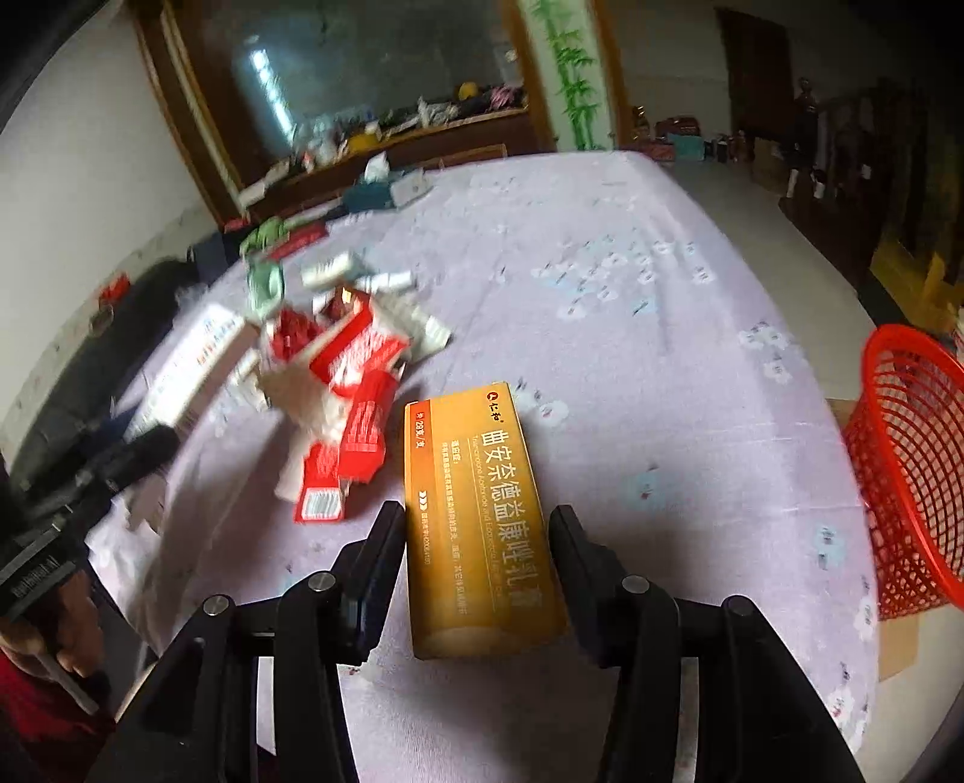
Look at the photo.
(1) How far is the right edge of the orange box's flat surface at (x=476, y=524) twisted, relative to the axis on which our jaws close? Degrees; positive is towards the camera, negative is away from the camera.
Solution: 8
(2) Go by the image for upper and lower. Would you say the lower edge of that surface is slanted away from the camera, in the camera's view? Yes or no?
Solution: no
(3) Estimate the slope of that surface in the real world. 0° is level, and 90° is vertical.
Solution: 7 degrees
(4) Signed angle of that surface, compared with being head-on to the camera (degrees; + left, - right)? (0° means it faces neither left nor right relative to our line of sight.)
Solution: 8
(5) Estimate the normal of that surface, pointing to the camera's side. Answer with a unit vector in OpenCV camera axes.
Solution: x=-0.12, y=-0.72, z=-0.68
